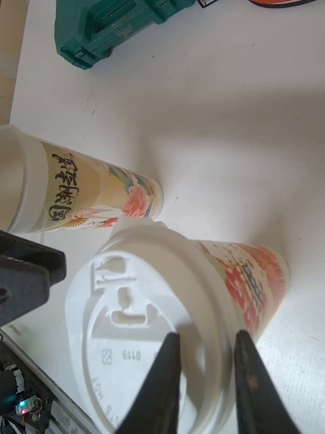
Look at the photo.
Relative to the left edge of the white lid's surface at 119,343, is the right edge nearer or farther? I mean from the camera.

nearer

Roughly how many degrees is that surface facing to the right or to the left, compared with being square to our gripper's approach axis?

28° left

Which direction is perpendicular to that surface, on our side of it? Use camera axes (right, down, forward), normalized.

x=-0.57, y=-0.01, z=-0.82

